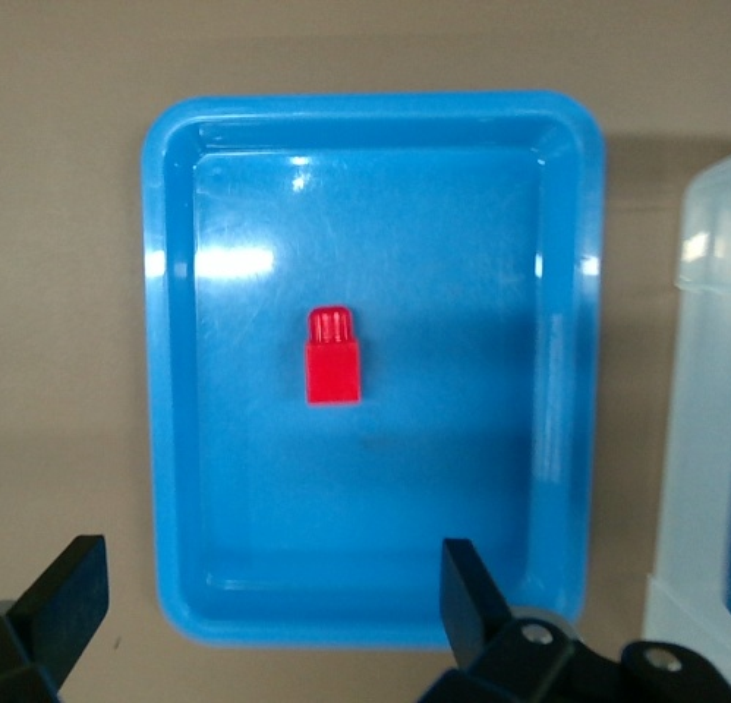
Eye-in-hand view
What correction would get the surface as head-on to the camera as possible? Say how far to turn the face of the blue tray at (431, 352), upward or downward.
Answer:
turn it 6 deg up
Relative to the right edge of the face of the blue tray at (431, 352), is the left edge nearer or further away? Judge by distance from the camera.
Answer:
nearer
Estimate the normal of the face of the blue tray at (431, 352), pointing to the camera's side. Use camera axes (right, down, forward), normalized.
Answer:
x=0.07, y=0.10, z=-0.99
